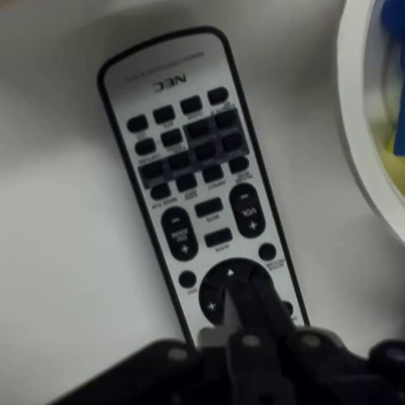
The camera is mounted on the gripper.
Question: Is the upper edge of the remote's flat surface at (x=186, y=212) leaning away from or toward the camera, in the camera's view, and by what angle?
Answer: 10° toward.

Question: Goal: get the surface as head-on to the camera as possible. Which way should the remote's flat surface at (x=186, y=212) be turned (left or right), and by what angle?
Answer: Turn it 7° left.

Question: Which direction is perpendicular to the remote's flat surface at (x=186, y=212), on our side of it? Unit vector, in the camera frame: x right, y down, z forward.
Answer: (0.14, 0.15, -0.98)

